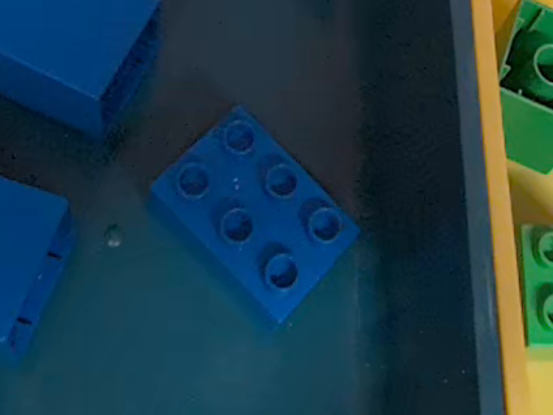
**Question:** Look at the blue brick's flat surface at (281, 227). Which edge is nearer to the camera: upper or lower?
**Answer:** the lower edge

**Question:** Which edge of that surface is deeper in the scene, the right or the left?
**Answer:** the right edge

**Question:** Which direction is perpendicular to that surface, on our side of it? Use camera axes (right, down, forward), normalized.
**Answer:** [0.14, -0.26, -0.96]

